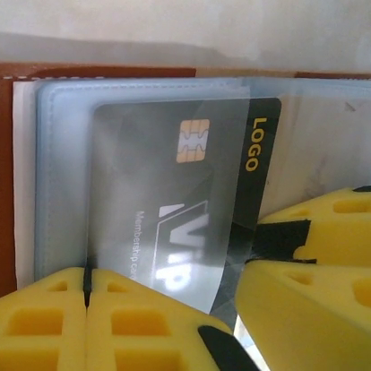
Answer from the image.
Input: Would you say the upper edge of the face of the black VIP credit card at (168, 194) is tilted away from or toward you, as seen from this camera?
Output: toward me
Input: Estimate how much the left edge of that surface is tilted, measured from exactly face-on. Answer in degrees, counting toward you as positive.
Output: 35
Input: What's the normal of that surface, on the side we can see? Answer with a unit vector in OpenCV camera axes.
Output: (0.56, 0.38, -0.74)
